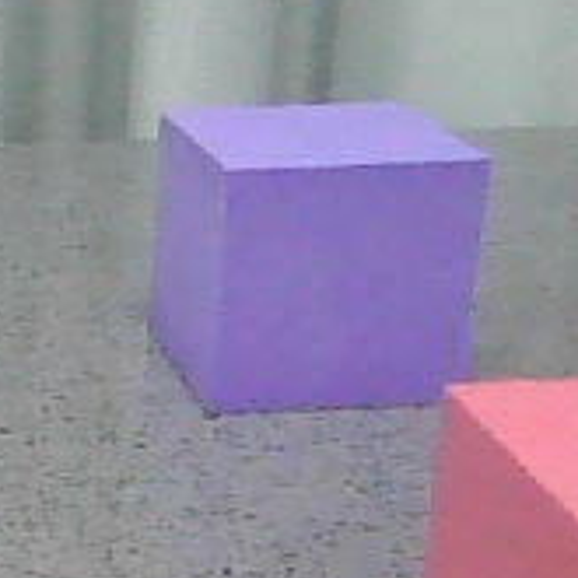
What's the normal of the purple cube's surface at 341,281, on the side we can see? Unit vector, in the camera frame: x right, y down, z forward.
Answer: [0.30, 0.33, -0.89]
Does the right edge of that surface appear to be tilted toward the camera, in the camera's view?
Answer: No
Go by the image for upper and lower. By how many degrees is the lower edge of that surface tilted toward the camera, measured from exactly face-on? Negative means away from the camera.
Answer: -20
